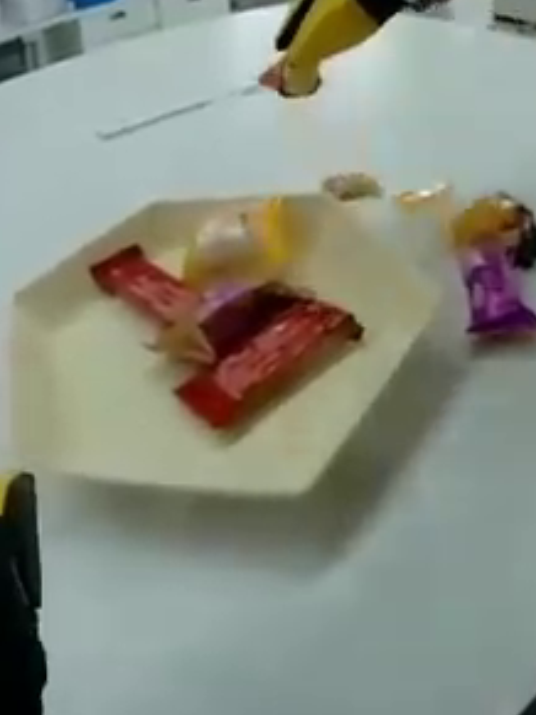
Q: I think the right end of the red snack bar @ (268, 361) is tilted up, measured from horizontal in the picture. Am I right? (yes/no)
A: yes
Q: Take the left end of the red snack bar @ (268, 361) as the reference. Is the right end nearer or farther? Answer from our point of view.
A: farther
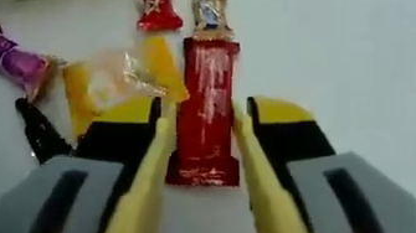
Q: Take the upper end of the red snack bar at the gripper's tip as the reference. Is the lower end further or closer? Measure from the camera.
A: closer
